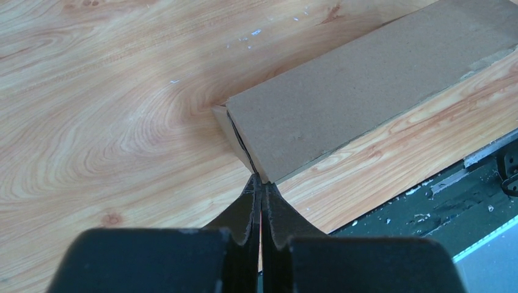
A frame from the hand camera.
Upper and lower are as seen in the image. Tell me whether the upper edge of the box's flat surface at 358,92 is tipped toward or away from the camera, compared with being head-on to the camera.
Away
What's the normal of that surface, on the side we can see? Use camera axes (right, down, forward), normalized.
[-0.08, -0.41, -0.91]
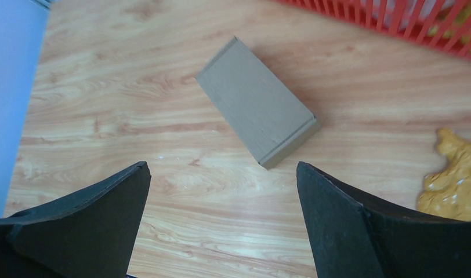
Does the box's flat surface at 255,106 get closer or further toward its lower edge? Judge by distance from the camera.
Closer
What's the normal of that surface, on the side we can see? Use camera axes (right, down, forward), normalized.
[-0.40, -0.20, -0.90]
